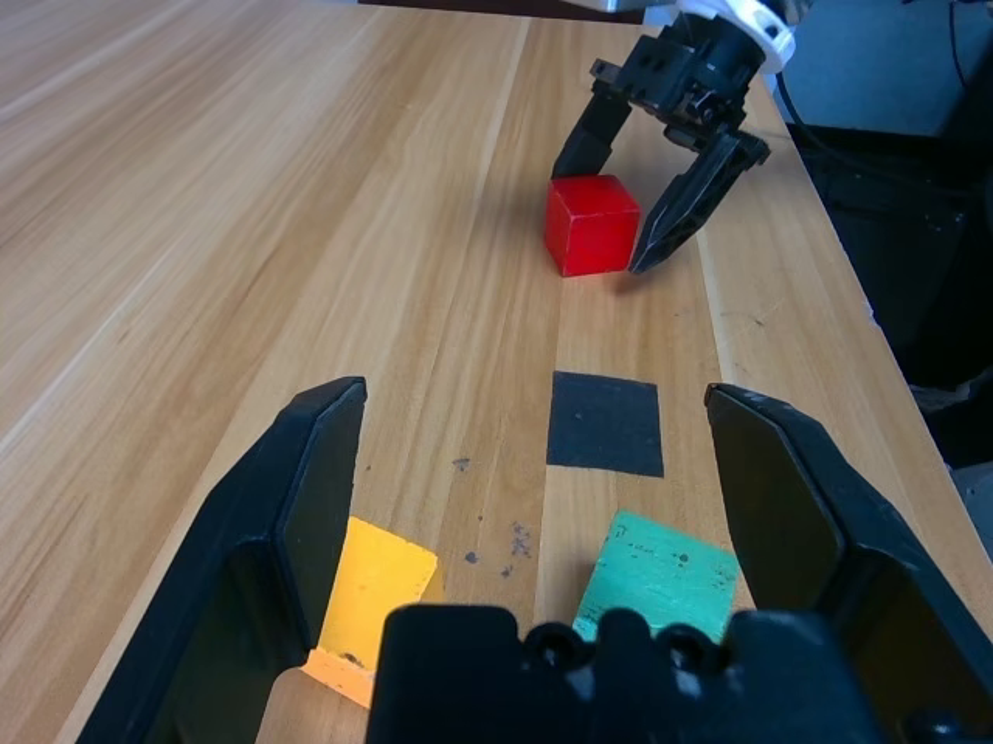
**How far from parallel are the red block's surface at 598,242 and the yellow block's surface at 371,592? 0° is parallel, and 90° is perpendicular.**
87°.

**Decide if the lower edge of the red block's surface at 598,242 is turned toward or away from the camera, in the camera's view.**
Away from the camera.

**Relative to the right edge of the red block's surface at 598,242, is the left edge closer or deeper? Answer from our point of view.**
Closer.

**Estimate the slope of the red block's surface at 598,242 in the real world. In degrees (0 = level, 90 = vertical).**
87°.

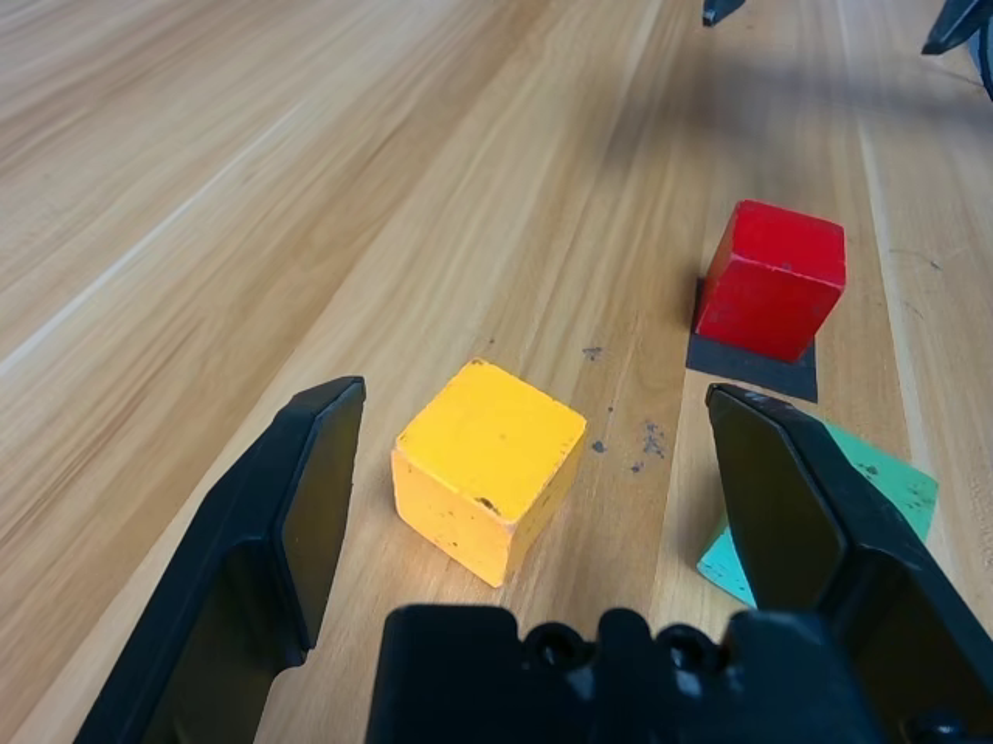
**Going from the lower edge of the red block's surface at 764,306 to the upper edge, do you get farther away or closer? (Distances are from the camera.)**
Closer.

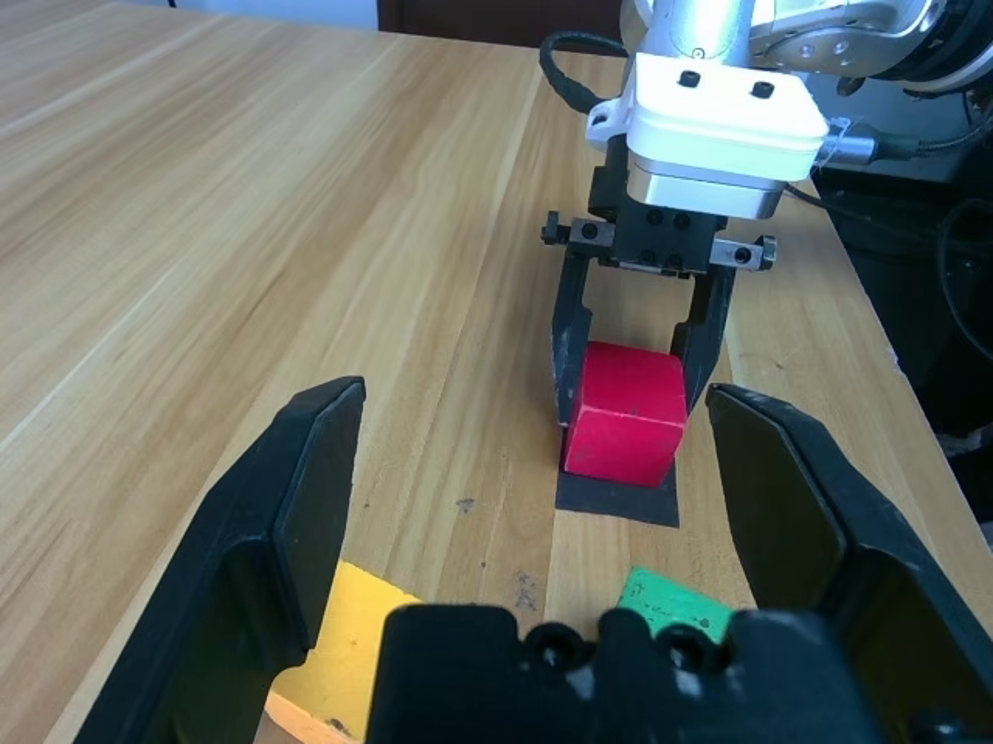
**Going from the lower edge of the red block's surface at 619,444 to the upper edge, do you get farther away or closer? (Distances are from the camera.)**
Closer.

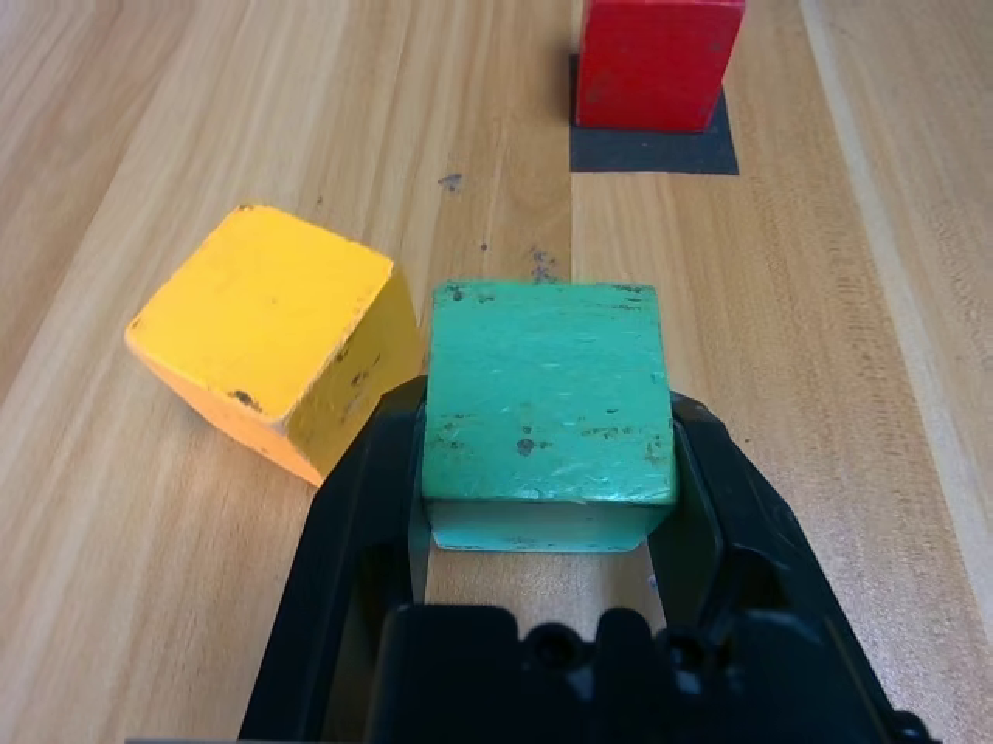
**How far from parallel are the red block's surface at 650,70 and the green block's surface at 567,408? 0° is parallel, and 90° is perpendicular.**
88°.

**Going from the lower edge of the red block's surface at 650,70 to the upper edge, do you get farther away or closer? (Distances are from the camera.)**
Closer.

